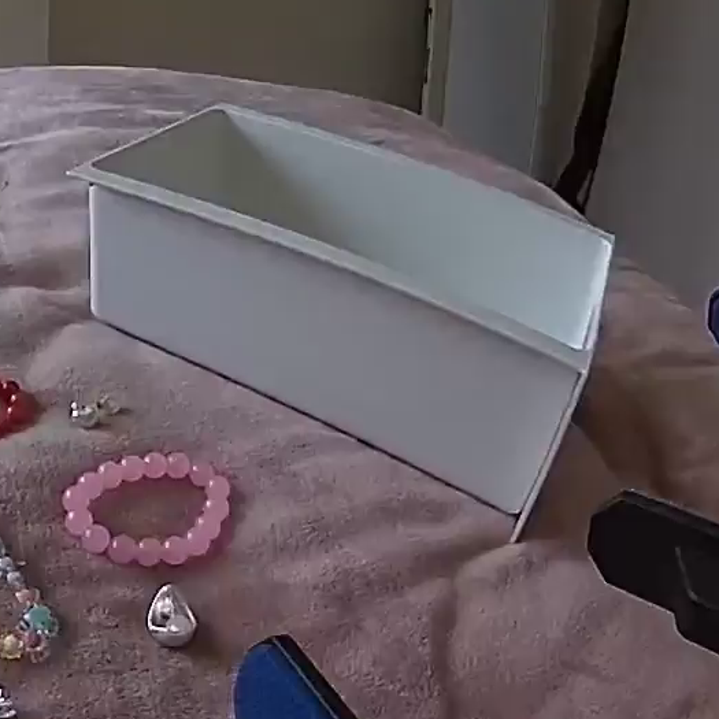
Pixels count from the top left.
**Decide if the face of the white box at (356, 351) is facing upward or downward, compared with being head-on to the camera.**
down

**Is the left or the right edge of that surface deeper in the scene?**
left

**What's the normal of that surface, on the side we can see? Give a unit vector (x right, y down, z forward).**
(-0.39, 0.49, -0.78)

